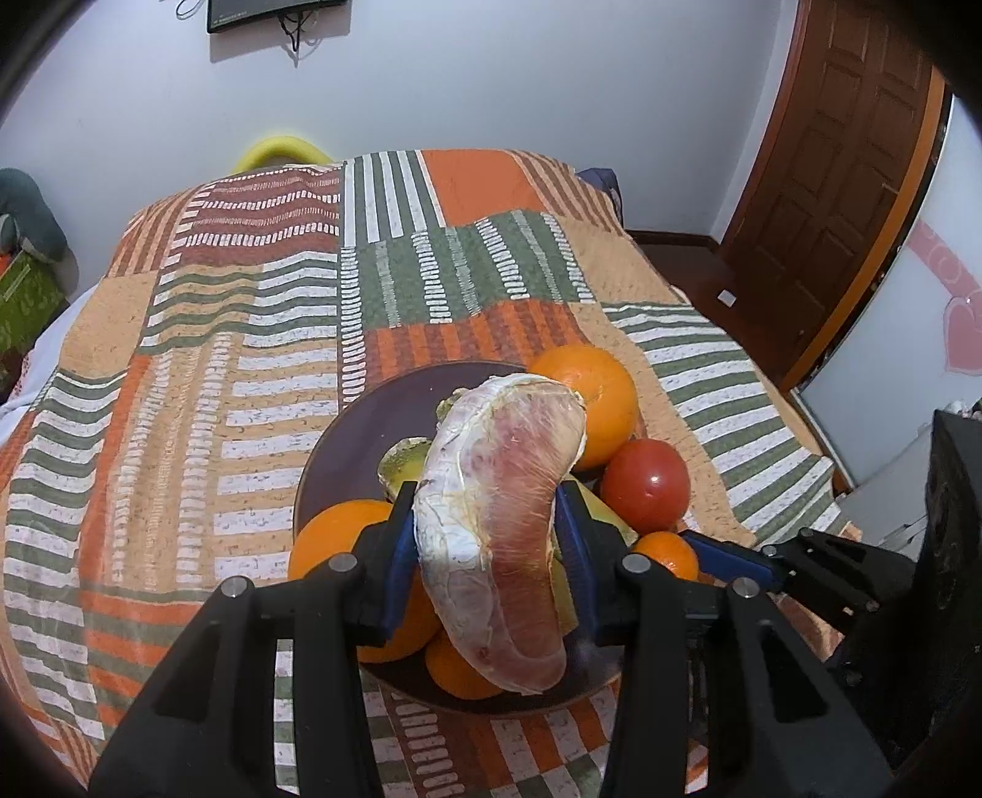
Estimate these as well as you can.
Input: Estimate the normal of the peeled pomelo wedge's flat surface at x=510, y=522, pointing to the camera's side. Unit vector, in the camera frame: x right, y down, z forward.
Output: [0.42, -0.35, -0.84]
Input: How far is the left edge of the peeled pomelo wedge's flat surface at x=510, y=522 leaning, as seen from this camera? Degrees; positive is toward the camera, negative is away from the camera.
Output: 27
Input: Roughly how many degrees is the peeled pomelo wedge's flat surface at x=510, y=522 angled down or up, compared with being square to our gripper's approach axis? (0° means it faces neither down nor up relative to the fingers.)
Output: up by 38 deg
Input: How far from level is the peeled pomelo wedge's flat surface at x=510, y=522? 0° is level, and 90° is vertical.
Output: 22 deg
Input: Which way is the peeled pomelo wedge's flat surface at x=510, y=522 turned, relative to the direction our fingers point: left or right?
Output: right
